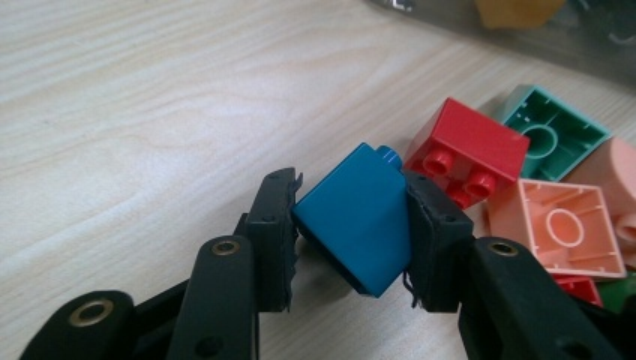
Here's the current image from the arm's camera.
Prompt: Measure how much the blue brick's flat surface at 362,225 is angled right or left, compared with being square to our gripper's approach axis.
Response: 5 degrees right

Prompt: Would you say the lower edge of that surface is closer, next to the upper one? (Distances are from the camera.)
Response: yes

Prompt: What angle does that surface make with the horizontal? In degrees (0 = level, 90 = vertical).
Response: 5 degrees

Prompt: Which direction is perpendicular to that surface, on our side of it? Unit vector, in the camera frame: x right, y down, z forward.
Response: x=0.07, y=-0.28, z=-0.96

